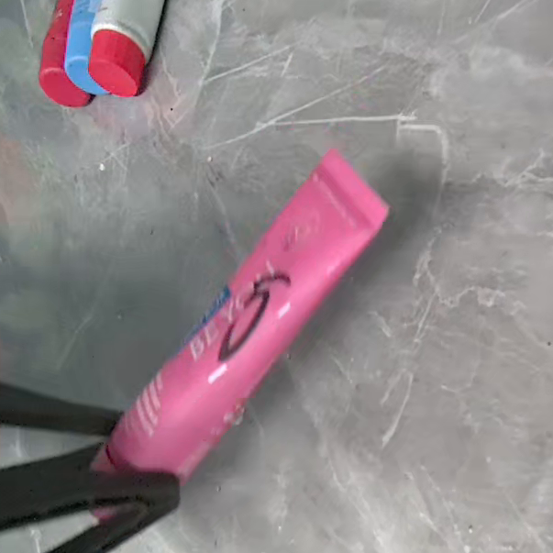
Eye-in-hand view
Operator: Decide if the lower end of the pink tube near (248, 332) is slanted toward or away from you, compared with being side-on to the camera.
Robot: away
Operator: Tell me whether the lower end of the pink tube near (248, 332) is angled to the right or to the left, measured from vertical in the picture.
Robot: left
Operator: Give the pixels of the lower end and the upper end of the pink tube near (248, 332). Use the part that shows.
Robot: (133, 484) and (363, 178)
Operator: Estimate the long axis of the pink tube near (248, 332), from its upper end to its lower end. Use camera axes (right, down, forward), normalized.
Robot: (-0.62, 0.75, 0.23)
